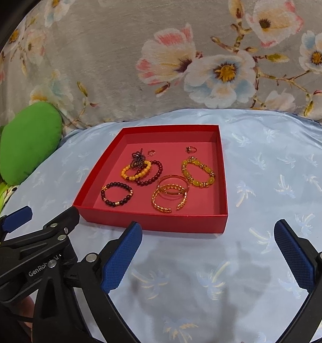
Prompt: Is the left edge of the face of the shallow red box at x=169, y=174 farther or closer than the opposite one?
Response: farther

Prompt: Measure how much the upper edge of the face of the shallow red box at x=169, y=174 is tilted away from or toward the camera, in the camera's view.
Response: away by 46 deg

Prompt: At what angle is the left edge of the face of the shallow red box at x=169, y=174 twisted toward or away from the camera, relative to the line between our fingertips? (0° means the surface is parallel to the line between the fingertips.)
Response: toward by 1 deg

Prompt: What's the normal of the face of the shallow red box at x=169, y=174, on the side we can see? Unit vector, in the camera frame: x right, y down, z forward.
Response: (-0.18, -0.73, -0.66)

